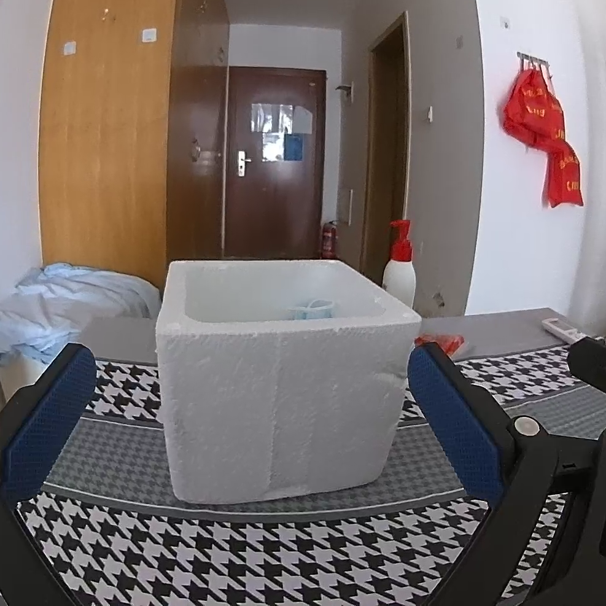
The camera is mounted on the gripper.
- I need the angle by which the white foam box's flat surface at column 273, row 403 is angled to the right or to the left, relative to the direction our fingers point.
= right by 4 degrees
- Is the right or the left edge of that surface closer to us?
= left
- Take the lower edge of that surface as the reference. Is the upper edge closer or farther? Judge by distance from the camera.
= closer
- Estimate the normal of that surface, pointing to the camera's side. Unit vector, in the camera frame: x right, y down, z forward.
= x=0.22, y=0.35, z=-0.91
